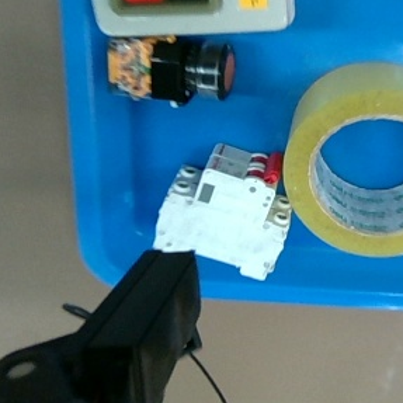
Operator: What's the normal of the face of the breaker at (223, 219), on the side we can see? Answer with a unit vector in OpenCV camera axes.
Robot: x=-0.19, y=0.52, z=-0.83
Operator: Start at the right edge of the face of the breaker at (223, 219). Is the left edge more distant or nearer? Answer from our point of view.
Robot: More distant
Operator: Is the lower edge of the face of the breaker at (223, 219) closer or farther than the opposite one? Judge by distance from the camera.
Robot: Farther
